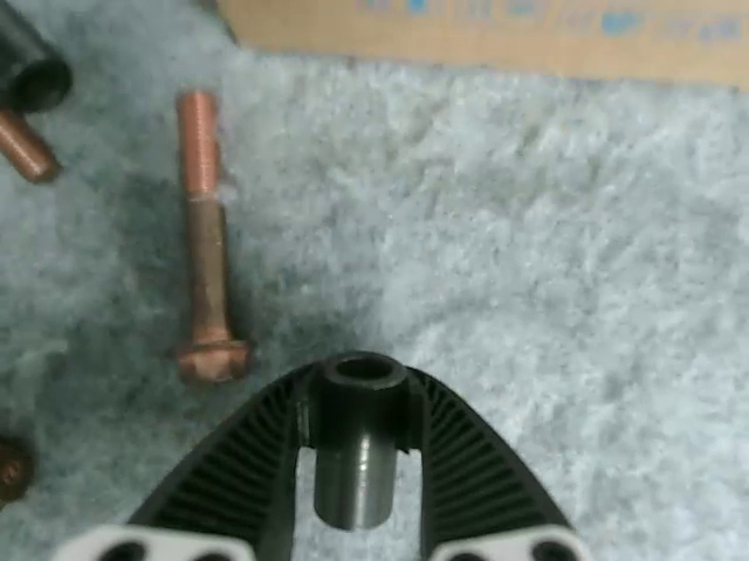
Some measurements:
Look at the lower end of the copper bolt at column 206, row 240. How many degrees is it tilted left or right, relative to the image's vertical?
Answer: Right by 5°
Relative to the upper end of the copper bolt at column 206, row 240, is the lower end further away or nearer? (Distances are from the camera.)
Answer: Nearer
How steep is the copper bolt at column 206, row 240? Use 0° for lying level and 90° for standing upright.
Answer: 2°
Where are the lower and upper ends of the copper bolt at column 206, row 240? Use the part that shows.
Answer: column 217, row 382 and column 193, row 90
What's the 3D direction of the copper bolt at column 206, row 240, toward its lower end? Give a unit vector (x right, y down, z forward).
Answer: x=0.11, y=0.99, z=-0.12
